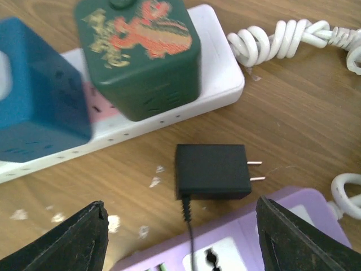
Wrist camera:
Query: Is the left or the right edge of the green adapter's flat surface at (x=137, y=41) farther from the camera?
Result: left
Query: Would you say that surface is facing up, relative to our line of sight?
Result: yes
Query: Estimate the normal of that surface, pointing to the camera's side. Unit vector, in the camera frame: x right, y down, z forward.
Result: x=-0.09, y=-0.21, z=-0.97
